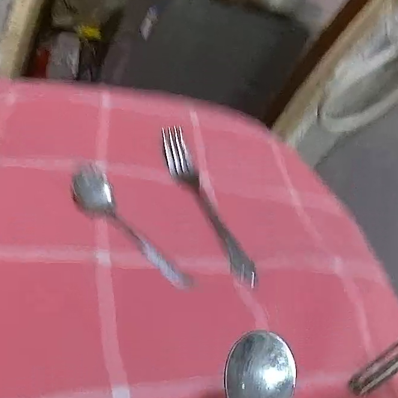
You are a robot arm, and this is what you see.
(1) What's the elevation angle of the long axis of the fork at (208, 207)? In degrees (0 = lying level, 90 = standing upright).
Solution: 6 degrees
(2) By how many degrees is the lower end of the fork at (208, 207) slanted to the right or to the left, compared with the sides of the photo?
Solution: 31 degrees right
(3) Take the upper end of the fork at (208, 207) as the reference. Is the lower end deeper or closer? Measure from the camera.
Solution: closer
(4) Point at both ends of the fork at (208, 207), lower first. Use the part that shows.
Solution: (254, 287) and (160, 130)
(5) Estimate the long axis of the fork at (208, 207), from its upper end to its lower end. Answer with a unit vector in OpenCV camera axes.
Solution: x=0.40, y=0.69, z=-0.61
